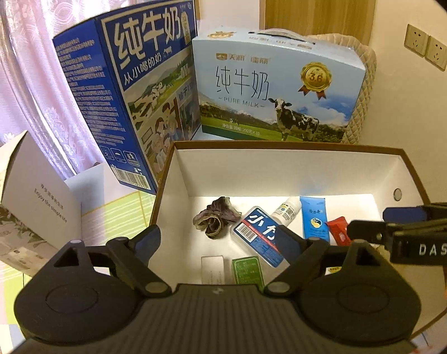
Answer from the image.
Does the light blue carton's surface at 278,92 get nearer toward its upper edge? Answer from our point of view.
Yes
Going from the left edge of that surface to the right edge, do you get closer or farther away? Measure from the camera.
Closer
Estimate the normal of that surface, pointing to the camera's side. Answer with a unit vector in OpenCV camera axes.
[-0.38, 0.71, -0.59]
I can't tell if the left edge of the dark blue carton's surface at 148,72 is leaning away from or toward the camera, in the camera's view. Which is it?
Toward the camera
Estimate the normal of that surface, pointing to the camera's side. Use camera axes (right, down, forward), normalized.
[0.95, 0.23, -0.21]
